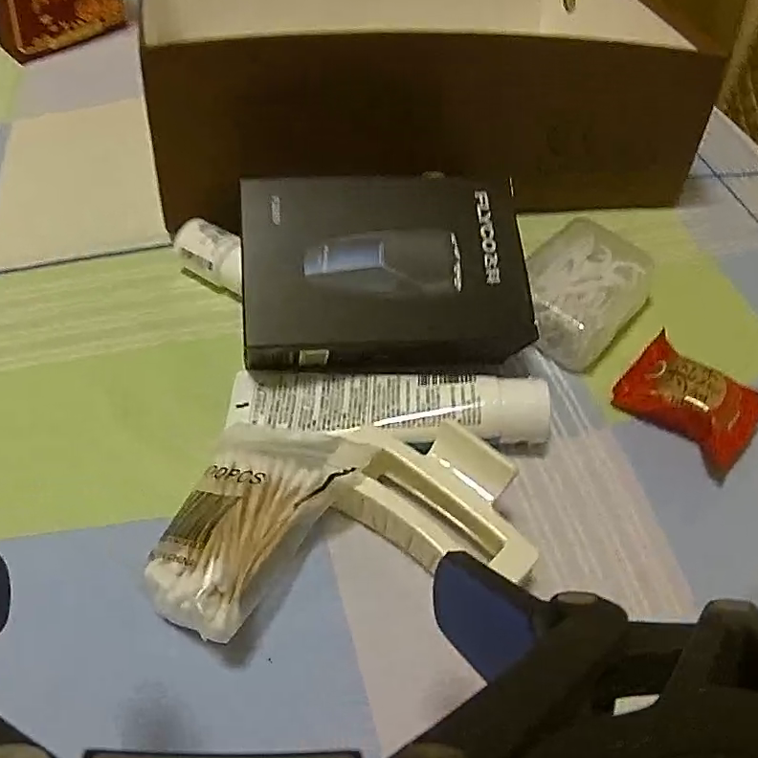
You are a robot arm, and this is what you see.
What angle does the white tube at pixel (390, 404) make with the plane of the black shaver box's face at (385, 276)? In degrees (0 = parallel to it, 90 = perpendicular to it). 17°
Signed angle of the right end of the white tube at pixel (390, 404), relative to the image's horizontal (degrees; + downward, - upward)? 1
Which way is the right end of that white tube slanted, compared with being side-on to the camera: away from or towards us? towards
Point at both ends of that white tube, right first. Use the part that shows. (551, 408) and (228, 400)
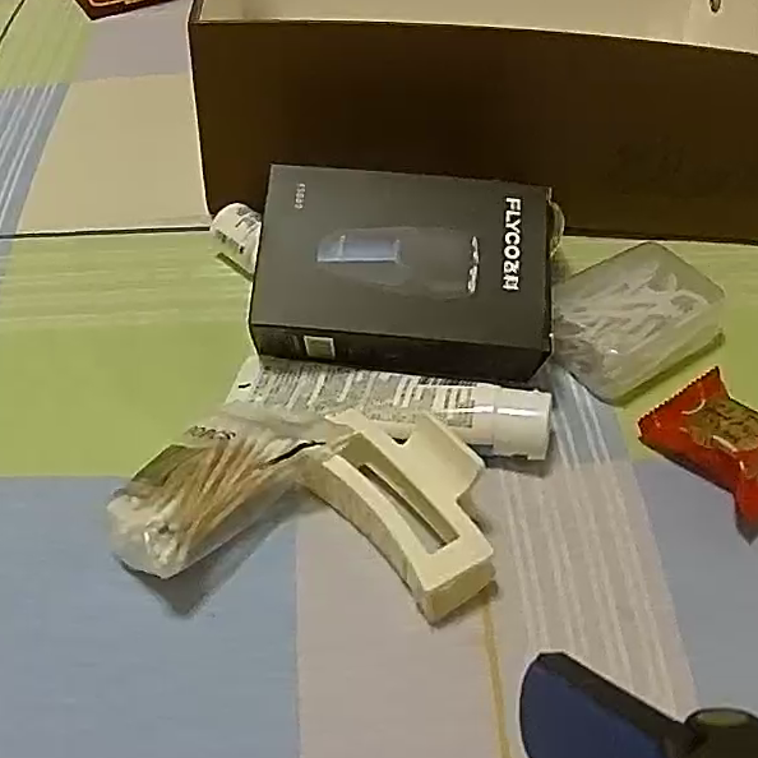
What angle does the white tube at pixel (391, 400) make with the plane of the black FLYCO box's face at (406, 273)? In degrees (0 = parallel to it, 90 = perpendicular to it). 17°
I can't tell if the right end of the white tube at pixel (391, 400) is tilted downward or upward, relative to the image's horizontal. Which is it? down
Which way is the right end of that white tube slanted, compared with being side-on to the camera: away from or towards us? towards
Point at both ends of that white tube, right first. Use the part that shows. (551, 424) and (231, 376)
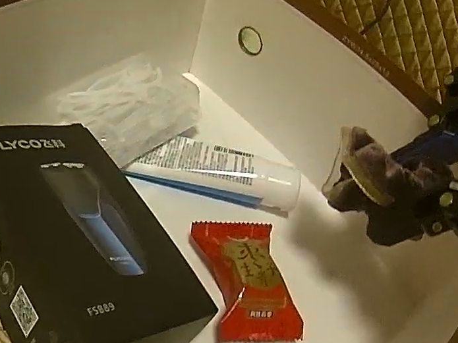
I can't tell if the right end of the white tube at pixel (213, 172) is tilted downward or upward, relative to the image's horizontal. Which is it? down
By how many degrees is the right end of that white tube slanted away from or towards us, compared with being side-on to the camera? 2° away
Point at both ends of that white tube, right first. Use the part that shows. (299, 194) and (126, 155)
